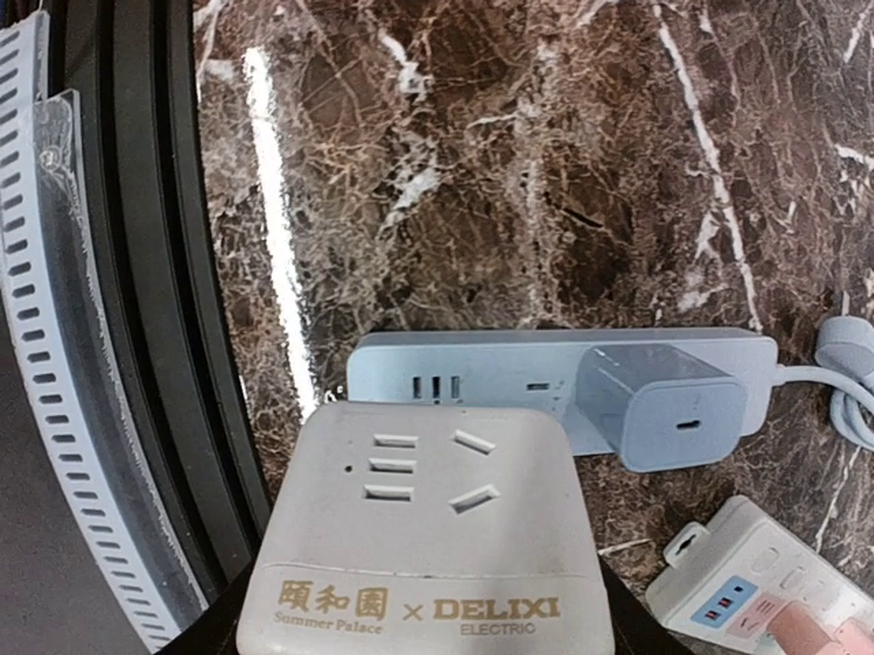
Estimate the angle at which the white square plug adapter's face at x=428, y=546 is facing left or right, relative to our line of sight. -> Right by 1 degree
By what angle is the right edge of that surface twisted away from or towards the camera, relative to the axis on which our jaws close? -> Away from the camera by 1 degree
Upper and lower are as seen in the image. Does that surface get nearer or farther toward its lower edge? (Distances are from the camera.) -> Nearer
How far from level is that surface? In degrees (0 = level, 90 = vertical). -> 70 degrees
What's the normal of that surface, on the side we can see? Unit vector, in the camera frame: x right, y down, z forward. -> (0.03, -0.84, -0.54)
